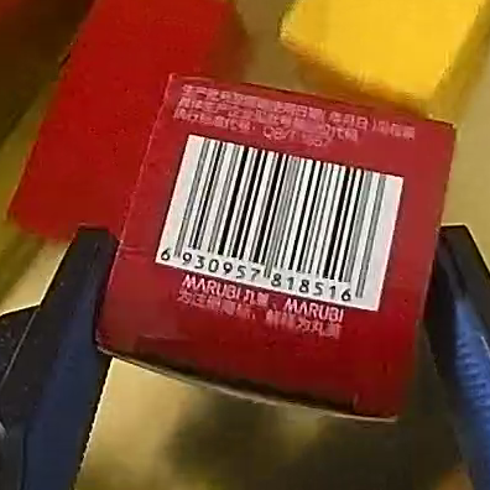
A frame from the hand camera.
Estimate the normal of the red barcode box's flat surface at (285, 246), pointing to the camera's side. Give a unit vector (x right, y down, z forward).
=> (-0.13, -0.18, -0.98)
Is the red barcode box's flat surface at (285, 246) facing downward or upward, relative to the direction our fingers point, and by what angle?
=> 40 deg up.
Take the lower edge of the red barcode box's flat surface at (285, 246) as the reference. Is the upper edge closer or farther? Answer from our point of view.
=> Farther.
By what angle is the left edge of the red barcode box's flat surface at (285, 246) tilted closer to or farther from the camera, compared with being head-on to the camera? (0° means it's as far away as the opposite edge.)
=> 4 deg farther.
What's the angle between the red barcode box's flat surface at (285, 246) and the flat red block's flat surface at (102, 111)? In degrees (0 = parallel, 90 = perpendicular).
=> 8 deg.
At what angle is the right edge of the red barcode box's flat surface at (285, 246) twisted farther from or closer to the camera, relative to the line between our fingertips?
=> 6 deg closer.
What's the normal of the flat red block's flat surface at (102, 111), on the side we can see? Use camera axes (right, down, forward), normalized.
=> (-0.25, -0.10, -0.96)
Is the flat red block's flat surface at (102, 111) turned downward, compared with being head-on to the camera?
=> No.
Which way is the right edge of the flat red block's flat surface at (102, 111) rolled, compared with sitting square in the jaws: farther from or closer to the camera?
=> Closer.
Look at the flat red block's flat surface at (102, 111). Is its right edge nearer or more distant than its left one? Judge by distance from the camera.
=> Nearer.
